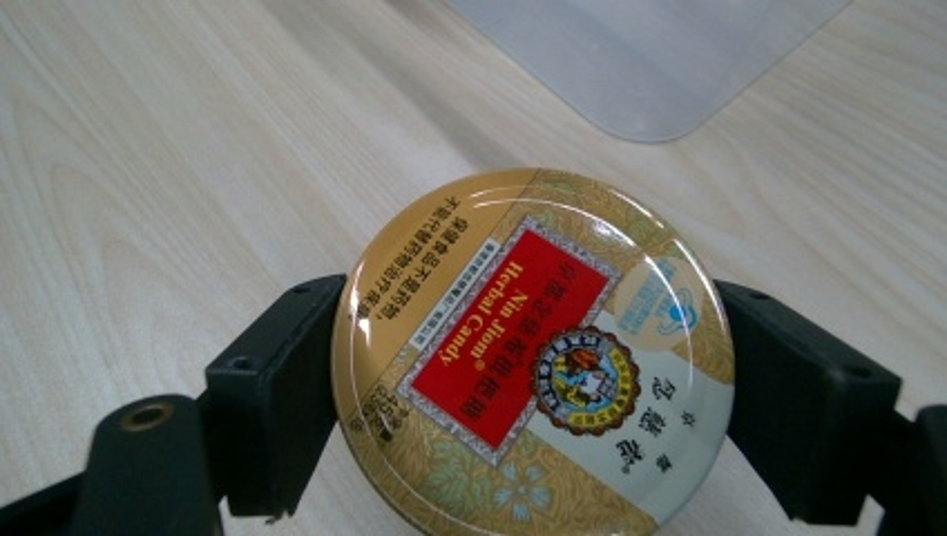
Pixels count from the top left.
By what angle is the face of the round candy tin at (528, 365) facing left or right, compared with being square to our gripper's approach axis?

3 degrees left

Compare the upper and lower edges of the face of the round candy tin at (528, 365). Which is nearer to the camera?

the lower edge

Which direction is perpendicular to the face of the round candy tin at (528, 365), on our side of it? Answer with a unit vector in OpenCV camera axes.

(-0.04, -0.35, -0.94)

